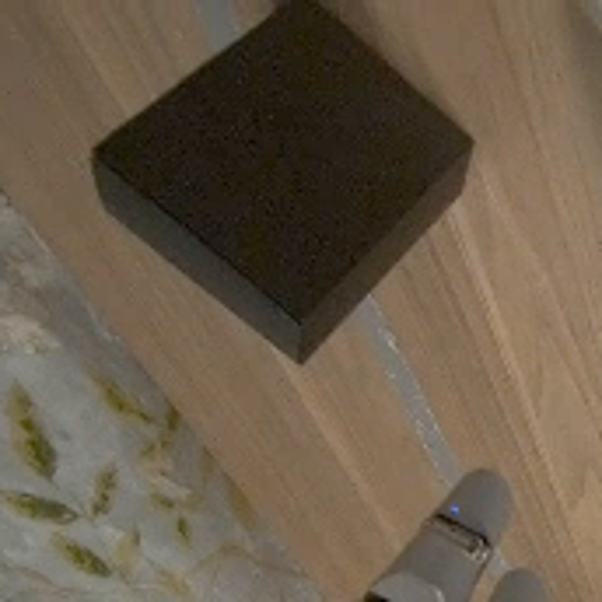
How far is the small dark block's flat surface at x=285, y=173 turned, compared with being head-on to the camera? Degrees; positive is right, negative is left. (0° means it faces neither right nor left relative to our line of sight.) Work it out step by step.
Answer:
Normal (right, down, forward): x=0.06, y=-0.61, z=-0.79
Result: 5
